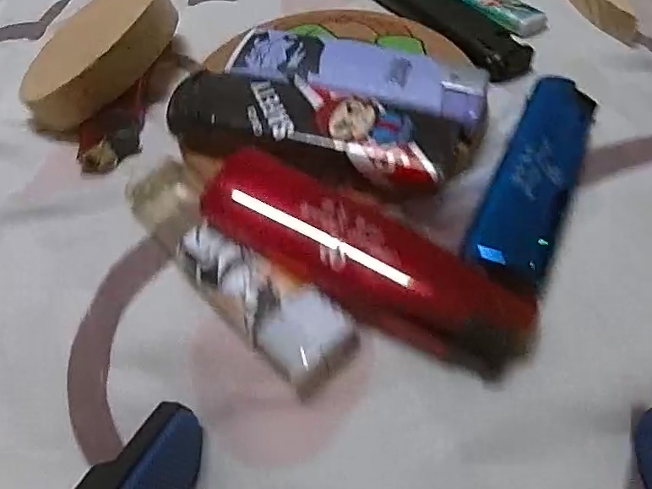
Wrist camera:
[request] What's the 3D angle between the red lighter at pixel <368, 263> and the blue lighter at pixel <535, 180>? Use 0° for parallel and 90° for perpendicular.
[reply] 86 degrees
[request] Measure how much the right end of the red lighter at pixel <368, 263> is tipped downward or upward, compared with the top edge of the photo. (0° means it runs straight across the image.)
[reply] down by 31 degrees
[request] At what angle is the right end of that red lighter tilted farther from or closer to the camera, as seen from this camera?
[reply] closer by 10 degrees
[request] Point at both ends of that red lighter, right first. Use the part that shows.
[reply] <521, 353> and <215, 171>
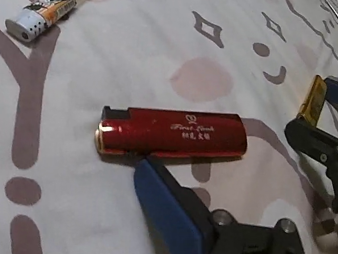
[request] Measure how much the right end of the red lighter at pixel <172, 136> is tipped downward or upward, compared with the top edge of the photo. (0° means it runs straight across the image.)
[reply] down by 5 degrees
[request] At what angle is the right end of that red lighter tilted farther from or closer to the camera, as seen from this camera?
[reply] farther by 29 degrees
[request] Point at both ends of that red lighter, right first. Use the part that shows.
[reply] <247, 141> and <95, 128>
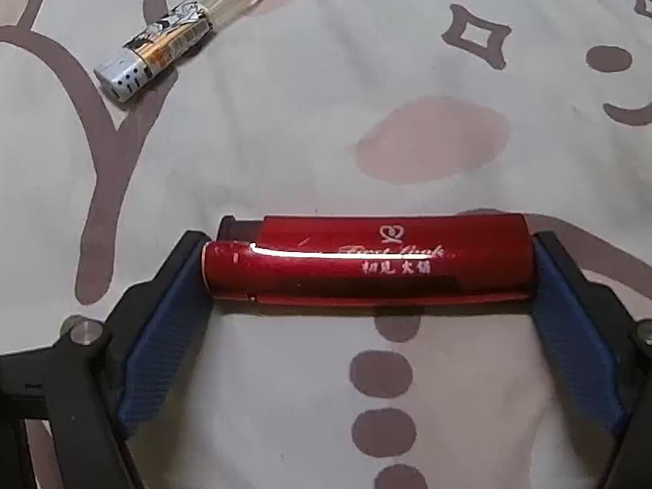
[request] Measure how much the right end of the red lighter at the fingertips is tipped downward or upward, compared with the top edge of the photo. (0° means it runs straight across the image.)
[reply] 0 degrees
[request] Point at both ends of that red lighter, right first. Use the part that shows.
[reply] <535, 258> and <201, 258>
